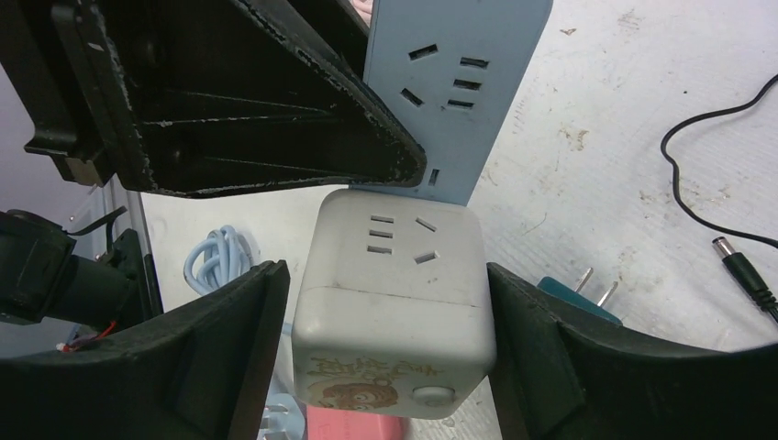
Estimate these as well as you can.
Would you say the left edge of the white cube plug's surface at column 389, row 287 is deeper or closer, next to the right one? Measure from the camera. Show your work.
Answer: Normal (right, down, forward): x=0.12, y=-0.66, z=-0.74
Result: closer
